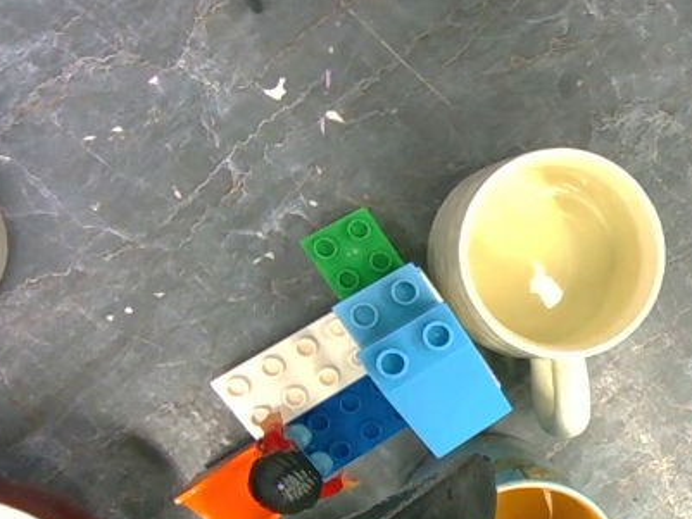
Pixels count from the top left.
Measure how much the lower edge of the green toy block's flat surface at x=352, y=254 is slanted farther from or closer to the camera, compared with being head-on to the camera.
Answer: 4° closer.
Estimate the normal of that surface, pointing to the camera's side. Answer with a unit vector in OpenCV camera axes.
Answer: (-0.02, -0.05, -1.00)
